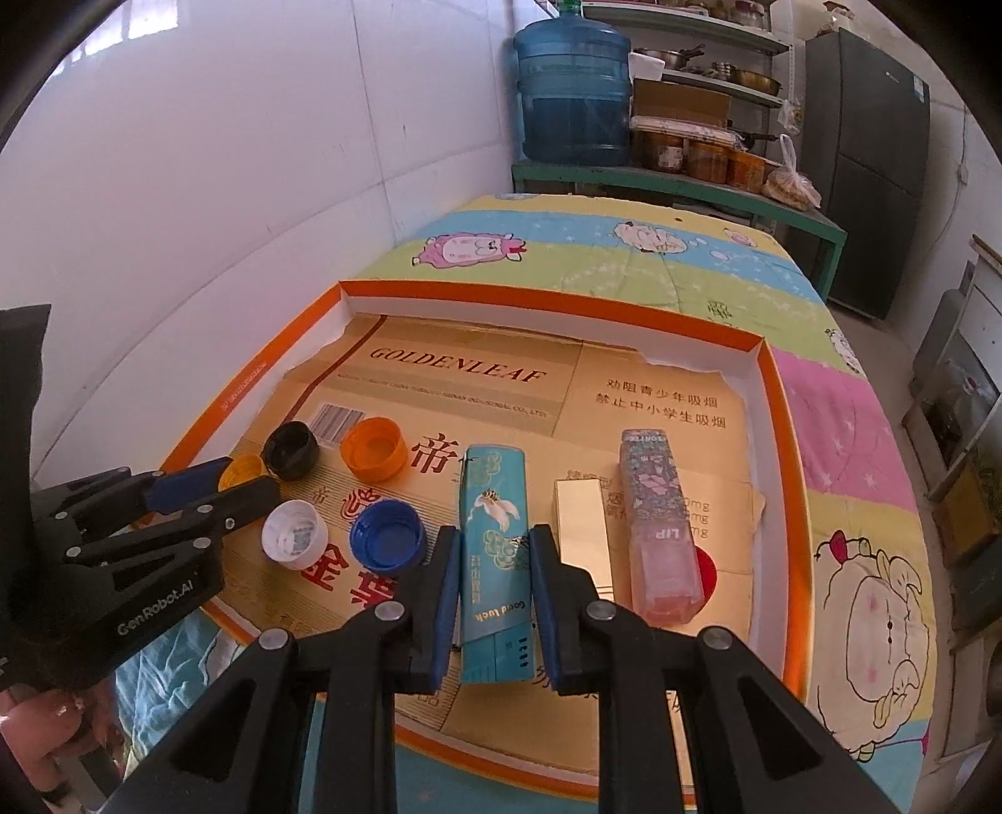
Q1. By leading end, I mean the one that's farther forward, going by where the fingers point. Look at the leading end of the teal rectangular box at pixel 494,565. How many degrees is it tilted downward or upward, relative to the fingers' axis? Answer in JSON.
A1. {"direction": "up", "degrees": 42}

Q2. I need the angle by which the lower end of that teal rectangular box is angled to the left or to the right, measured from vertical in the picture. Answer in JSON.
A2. {"direction": "right", "degrees": 1}

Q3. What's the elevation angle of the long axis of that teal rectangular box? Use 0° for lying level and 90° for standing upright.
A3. 9 degrees

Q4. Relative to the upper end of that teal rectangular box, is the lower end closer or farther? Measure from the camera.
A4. Closer

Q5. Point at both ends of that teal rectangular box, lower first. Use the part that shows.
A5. 495,684 and 493,444

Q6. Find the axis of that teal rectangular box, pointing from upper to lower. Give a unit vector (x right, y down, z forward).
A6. (0.02, 0.80, -0.60)

